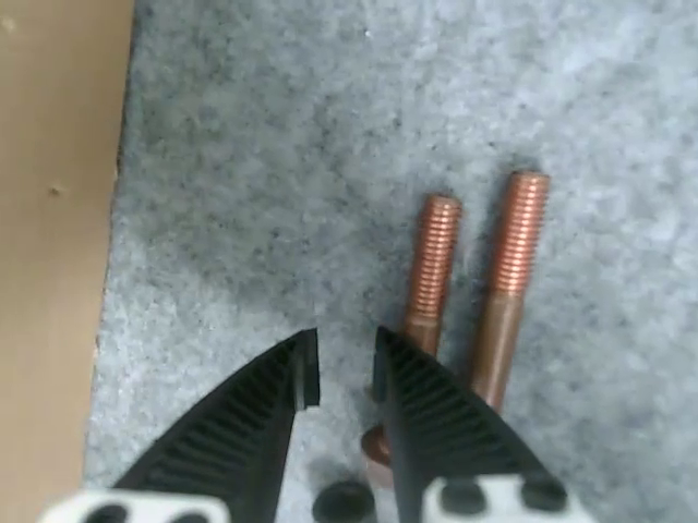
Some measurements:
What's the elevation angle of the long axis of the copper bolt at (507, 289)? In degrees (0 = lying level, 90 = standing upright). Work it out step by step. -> Ends: upper (531, 171); lower (482, 406)
Axis, lower to upper (right, down, forward): x=0.11, y=-0.95, z=-0.28
Up: x=-0.10, y=0.28, z=-0.95
Result: 1 deg
